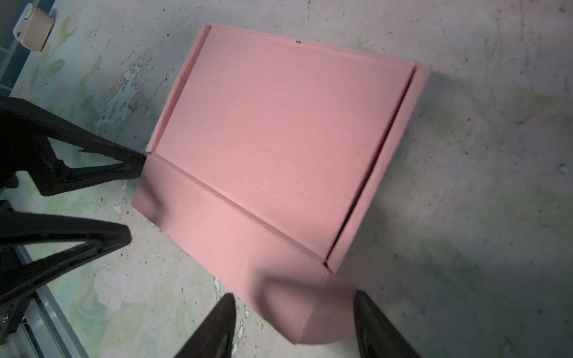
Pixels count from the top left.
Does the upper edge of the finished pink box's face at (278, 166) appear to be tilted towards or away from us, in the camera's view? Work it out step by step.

Normal (right, down, forward): x=-0.36, y=-0.21, z=-0.91
Result: away from us

